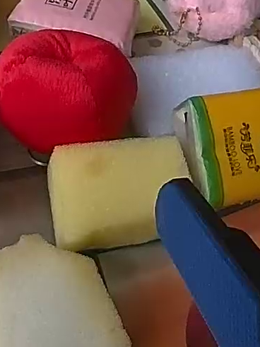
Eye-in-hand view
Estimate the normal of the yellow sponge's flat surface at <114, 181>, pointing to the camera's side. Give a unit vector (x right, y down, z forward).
[0.22, -0.37, -0.90]
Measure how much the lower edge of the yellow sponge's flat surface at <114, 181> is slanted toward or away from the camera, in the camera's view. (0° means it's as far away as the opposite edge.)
toward by 21°
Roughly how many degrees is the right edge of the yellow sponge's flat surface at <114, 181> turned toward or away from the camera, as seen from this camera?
away by 12°
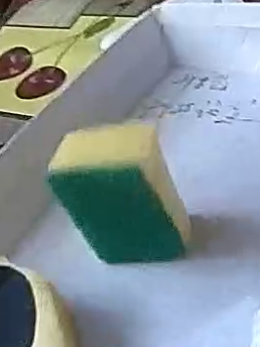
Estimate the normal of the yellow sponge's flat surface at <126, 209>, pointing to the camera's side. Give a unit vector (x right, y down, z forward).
[-0.16, 0.68, -0.72]
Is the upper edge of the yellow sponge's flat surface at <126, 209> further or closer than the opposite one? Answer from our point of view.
closer
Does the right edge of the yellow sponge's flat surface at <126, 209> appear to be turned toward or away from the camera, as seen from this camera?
toward
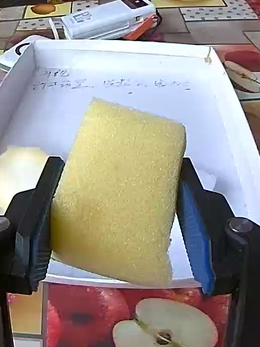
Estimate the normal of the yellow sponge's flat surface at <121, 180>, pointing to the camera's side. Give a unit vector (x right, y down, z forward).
[0.14, -0.33, -0.93]
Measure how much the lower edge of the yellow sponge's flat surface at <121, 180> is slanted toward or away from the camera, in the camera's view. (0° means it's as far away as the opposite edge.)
toward by 18°
